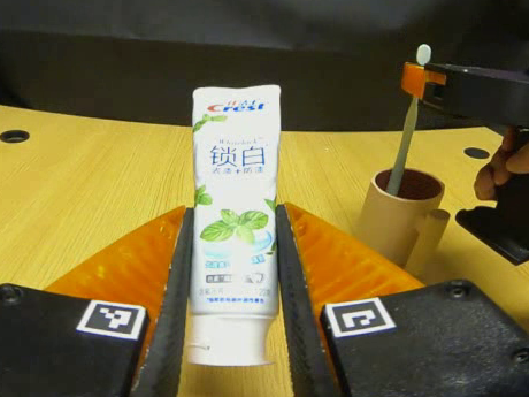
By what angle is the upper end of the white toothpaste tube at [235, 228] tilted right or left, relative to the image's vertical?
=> Right by 2 degrees.
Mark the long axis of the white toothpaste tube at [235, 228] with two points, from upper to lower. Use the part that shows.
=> [240, 85] and [230, 366]
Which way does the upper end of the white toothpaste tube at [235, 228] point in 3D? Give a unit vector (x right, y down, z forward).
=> (0.00, -1.00, 0.10)
